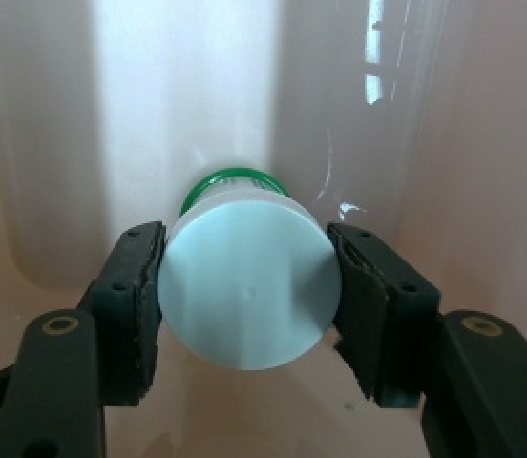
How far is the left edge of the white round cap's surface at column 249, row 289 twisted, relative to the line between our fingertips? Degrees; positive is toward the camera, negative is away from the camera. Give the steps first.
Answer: Normal (right, down, forward): [0.15, 0.26, -0.95]
Line between the fingertips: [0.99, 0.01, 0.14]
Result: 1
